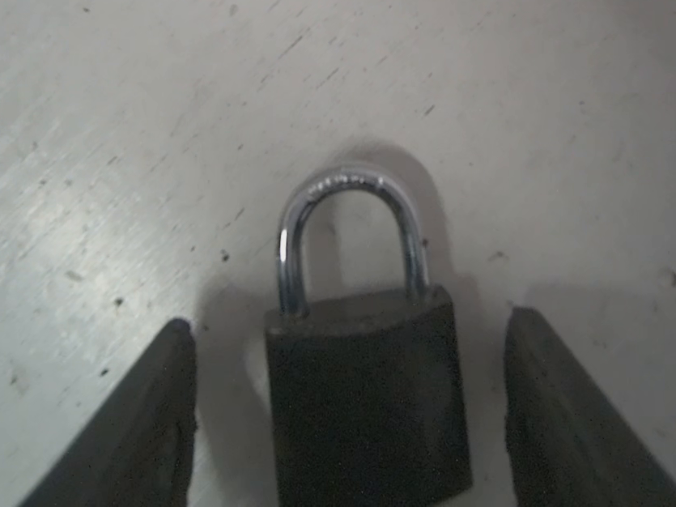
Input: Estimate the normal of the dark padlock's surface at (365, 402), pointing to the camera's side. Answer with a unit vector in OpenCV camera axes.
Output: [-0.02, 0.27, -0.96]
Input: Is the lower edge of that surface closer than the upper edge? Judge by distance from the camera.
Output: no
